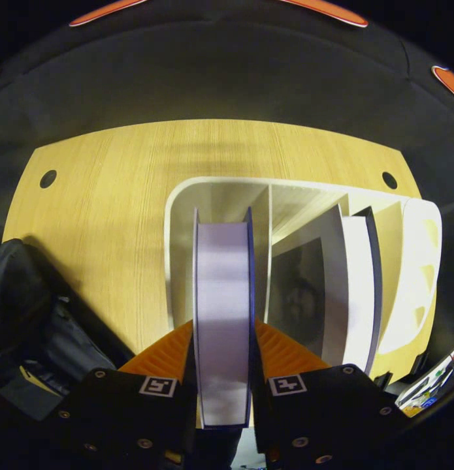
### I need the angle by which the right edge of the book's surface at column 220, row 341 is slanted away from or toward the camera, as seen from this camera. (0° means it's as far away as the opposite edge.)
away from the camera by 2 deg

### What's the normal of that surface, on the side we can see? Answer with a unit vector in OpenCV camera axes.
(0.06, -0.38, -0.92)

